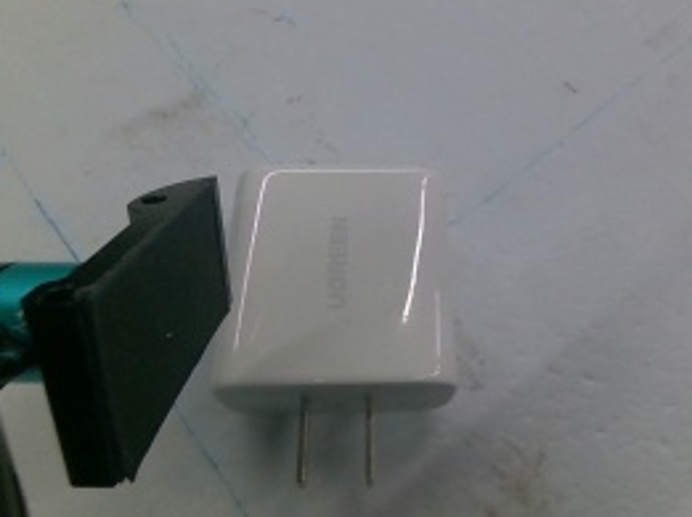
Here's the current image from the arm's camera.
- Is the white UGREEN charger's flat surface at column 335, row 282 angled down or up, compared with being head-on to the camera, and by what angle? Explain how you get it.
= Normal (right, down, forward): (-0.05, -0.47, -0.88)
Result: Up by 26°.
